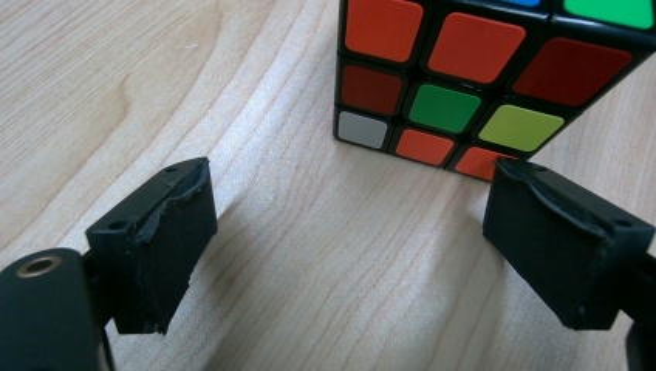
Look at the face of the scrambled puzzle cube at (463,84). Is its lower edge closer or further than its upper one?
further
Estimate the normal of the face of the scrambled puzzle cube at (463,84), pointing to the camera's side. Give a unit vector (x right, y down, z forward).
x=-0.27, y=0.84, z=-0.46
